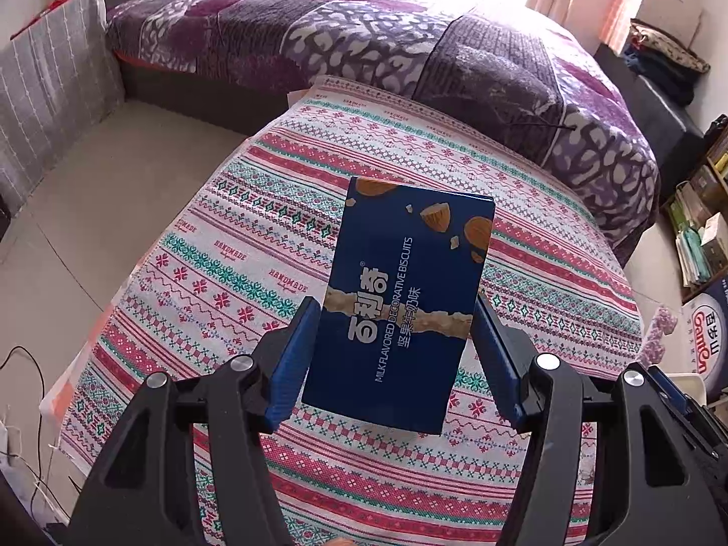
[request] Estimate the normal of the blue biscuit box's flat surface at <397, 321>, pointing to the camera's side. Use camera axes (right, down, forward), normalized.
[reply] x=-0.14, y=0.00, z=-0.99
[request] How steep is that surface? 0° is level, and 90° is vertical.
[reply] 30°
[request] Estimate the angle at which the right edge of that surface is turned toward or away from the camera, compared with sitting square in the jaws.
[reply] 3° toward the camera
